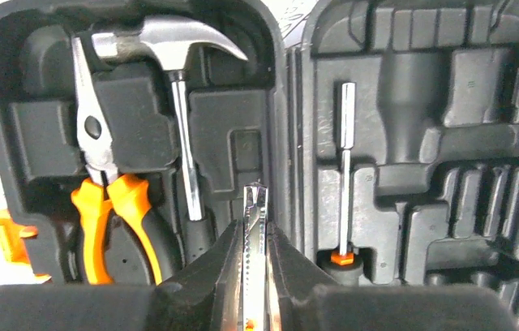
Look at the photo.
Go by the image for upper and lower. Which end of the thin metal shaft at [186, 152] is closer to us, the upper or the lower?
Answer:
upper
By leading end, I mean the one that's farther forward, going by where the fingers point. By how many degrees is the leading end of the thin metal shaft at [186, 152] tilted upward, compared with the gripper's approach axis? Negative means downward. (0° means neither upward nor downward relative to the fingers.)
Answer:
62
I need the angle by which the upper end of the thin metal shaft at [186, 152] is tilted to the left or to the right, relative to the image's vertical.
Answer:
7° left
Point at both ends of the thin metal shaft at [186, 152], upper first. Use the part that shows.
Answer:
[177, 80] and [195, 220]
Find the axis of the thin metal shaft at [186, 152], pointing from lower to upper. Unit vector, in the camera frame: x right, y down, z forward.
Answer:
(-0.04, -0.95, -0.32)
